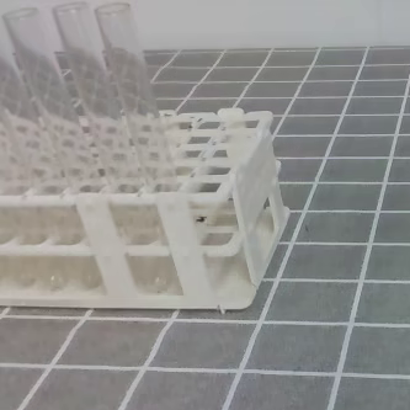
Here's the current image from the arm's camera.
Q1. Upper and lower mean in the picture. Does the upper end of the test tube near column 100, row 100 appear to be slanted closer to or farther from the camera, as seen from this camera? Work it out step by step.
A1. Ends: upper column 70, row 3; lower column 128, row 190
Axis, lower to upper (right, down, forward): [-0.20, -0.88, -0.43]
Result: Closer to the camera.

